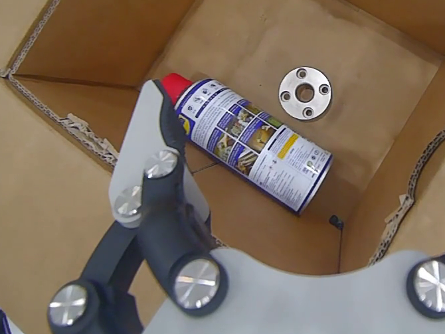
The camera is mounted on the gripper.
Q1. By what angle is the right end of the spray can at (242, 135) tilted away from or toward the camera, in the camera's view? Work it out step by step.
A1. Ends: right (318, 189); left (163, 77)
Axis, left to right (right, down, forward): [0.77, 0.60, -0.24]
Result: Toward the camera by 16°.

